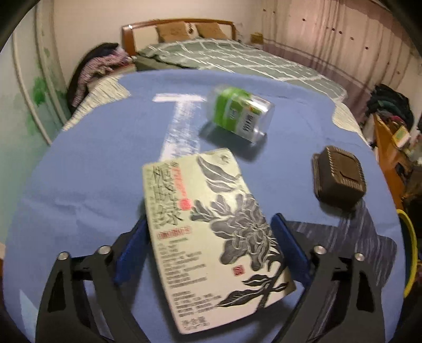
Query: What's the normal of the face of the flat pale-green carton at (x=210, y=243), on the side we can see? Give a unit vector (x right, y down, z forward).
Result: x=0.04, y=-0.58, z=-0.81
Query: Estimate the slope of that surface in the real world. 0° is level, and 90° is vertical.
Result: 3°.
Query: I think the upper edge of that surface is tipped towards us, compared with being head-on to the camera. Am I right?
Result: No.
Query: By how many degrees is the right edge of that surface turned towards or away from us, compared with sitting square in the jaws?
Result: 1° away.
